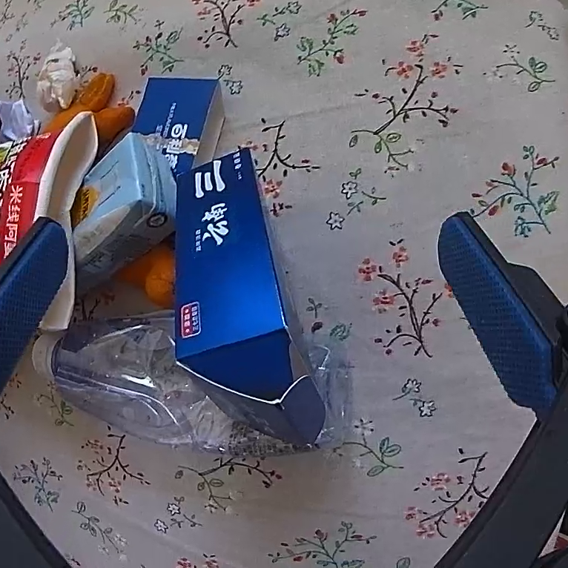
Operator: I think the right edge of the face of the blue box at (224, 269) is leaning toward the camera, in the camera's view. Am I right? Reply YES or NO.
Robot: YES
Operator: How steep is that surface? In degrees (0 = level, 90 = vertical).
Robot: 29 degrees
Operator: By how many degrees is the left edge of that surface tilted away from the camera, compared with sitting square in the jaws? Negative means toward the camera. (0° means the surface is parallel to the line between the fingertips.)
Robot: 22
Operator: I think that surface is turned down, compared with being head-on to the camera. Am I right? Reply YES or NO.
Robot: NO
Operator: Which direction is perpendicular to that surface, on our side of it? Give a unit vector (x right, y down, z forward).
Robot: [-0.33, -0.52, -0.78]
